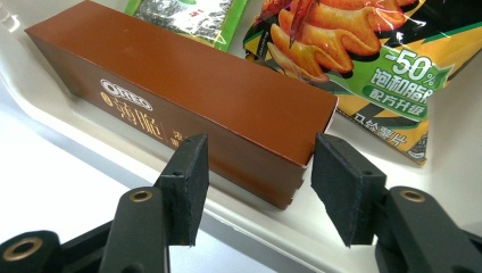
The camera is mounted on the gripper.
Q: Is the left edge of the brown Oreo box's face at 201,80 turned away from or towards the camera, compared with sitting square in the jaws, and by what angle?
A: 1 deg towards the camera
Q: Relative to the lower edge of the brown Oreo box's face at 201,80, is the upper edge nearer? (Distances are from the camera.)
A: no
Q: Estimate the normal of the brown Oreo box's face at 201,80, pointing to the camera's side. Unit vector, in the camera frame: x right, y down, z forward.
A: (0.03, -0.55, -0.83)
